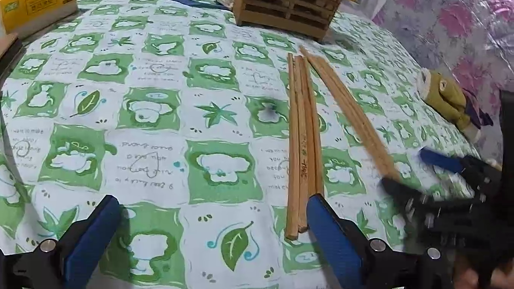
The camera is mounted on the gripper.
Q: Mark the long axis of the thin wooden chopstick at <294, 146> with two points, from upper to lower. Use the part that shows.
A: <289, 53> and <290, 239>
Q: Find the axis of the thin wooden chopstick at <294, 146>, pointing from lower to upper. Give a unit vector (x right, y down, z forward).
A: x=0.10, y=-0.75, z=0.66
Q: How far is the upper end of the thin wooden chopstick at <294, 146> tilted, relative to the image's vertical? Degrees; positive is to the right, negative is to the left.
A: 0
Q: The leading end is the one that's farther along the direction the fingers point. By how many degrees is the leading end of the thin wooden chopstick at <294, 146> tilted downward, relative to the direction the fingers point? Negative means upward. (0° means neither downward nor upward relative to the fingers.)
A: -32
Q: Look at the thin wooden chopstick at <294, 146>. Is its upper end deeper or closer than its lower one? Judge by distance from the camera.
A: deeper
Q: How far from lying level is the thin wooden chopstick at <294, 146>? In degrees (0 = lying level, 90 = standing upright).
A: 1°
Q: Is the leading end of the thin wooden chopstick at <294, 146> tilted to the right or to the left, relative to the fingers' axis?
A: right
